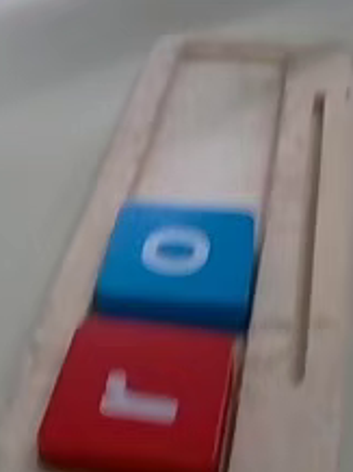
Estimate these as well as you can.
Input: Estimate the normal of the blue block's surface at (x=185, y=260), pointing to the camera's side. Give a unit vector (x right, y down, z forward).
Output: x=-0.04, y=-0.77, z=-0.63
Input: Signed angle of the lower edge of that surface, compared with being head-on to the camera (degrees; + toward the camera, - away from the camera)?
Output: 49
